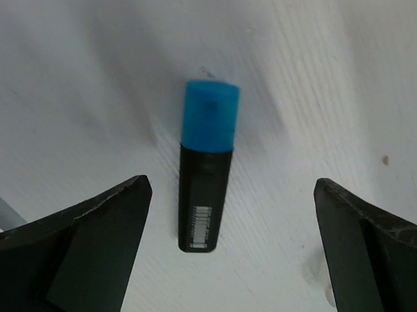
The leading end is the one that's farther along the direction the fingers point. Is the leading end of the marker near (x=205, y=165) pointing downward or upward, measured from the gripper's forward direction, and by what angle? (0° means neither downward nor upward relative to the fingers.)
up by 66°
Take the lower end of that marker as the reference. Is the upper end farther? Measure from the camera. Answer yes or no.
no
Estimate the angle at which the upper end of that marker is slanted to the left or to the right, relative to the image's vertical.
right by 6°
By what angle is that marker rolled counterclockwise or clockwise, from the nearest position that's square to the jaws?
CW by 9°
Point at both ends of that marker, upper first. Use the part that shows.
(x=214, y=80) and (x=196, y=252)
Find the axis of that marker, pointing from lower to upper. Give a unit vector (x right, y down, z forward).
x=0.09, y=-0.87, z=-0.48
